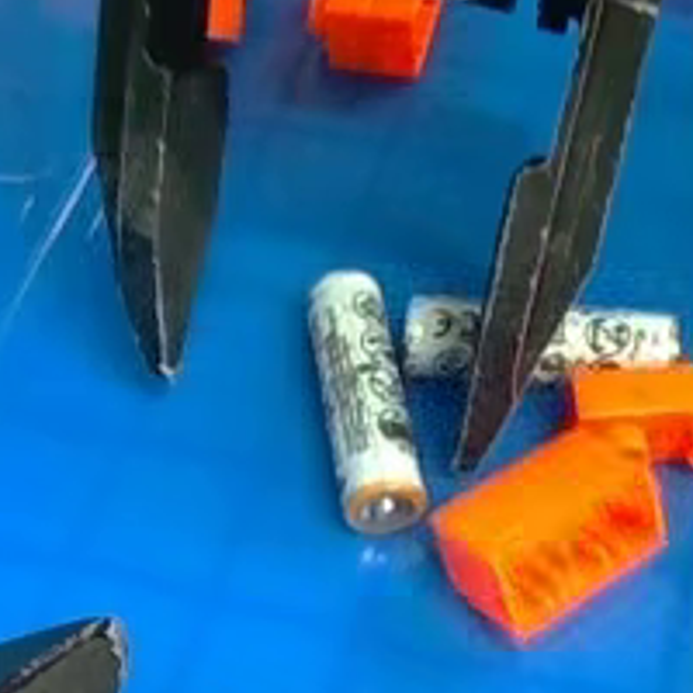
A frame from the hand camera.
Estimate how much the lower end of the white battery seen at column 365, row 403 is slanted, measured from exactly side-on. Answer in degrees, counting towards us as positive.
39
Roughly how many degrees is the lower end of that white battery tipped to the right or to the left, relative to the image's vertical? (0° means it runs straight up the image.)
13° right
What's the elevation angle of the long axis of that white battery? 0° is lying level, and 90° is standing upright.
2°
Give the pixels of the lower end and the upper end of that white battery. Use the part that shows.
column 393, row 531 and column 336, row 272
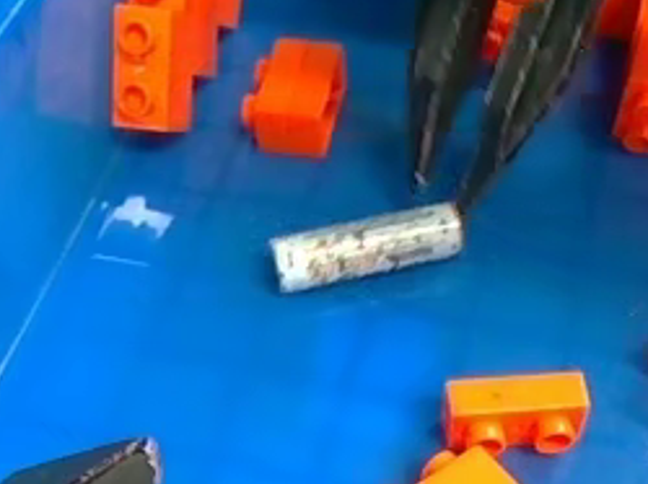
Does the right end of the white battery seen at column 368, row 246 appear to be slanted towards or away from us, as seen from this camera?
away
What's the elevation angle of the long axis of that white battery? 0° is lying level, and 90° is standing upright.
2°
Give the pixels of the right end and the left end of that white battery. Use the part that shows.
column 461, row 227 and column 275, row 266
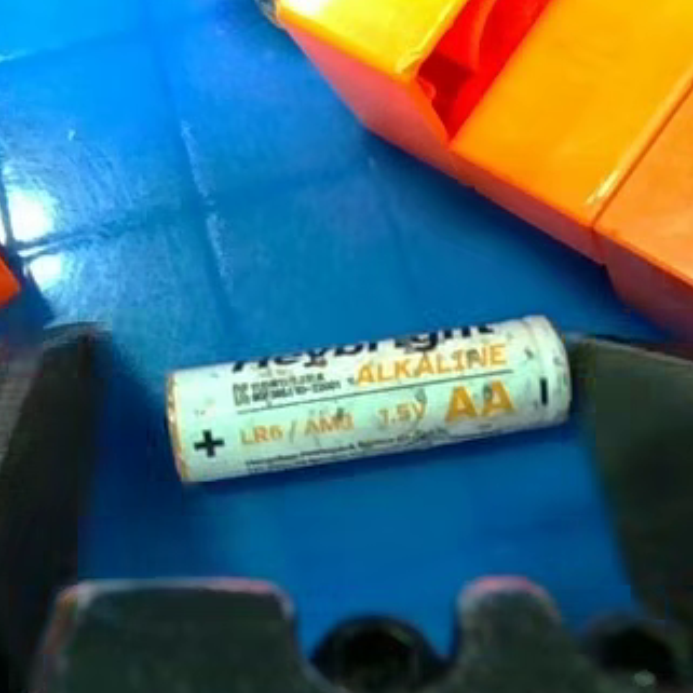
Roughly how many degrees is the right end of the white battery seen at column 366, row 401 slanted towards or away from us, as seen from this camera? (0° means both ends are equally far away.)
4° away
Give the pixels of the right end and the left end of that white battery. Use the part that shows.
column 570, row 370 and column 169, row 431
